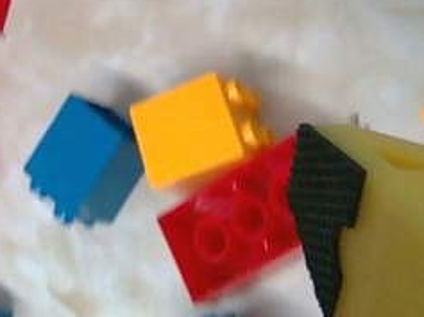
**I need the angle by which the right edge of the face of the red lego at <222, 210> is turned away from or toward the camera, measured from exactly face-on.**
23° toward the camera

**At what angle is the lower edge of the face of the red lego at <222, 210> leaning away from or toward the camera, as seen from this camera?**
4° toward the camera

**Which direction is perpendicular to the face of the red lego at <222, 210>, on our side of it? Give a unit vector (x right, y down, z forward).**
x=-0.40, y=-0.12, z=-0.91

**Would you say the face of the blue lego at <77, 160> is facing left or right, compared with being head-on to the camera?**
left

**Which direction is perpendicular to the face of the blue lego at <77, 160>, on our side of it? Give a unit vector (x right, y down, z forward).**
x=-0.39, y=-0.09, z=-0.92

